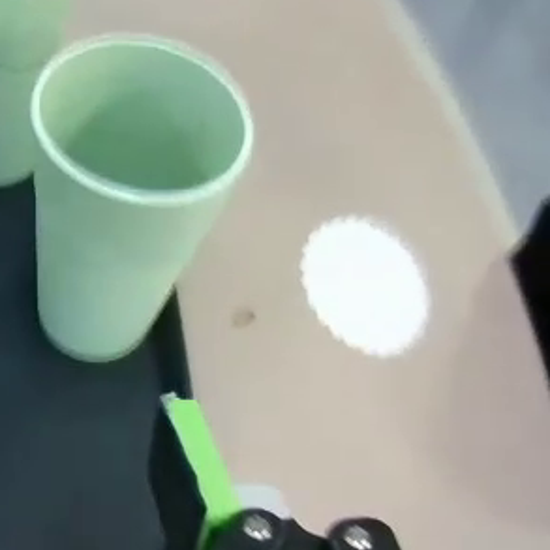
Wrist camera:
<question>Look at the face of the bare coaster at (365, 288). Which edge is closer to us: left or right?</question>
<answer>the left edge</answer>
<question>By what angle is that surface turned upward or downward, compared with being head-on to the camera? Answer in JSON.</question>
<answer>{"direction": "up", "degrees": 33}</answer>
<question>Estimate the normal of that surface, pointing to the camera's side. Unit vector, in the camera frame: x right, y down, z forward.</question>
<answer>(0.34, -0.51, -0.79)</answer>
